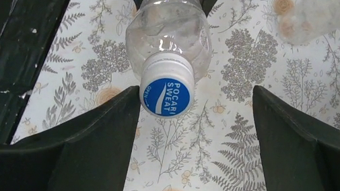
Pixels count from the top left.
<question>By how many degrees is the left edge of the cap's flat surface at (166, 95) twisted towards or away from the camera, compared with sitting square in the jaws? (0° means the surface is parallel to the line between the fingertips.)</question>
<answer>6° towards the camera</answer>
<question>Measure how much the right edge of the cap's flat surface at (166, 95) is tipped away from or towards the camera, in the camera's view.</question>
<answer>0°</answer>
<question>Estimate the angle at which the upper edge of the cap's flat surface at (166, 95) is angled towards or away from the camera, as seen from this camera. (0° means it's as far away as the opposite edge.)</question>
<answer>35° towards the camera</answer>
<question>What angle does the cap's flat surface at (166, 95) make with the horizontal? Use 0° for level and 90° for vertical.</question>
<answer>38°</answer>
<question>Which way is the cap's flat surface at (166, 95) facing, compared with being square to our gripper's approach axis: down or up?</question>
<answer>Up</answer>
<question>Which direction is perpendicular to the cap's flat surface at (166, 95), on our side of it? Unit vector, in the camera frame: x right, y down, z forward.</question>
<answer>[0.01, 0.57, -0.82]</answer>
